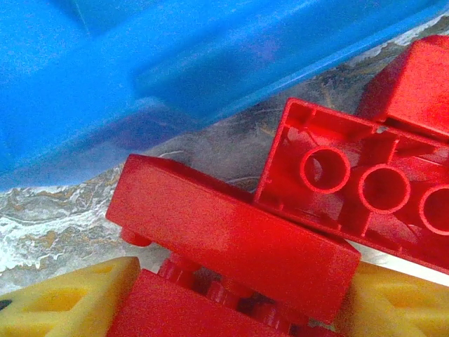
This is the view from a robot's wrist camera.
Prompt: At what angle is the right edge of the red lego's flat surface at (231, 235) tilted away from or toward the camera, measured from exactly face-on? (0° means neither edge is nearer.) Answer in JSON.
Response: {"direction": "toward", "degrees": 7}

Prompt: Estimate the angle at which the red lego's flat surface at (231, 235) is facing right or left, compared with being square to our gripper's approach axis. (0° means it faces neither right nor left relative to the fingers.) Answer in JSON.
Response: {"direction": "left", "degrees": 8}

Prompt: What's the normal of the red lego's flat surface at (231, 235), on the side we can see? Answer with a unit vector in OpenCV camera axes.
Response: (-0.14, -0.03, -0.99)

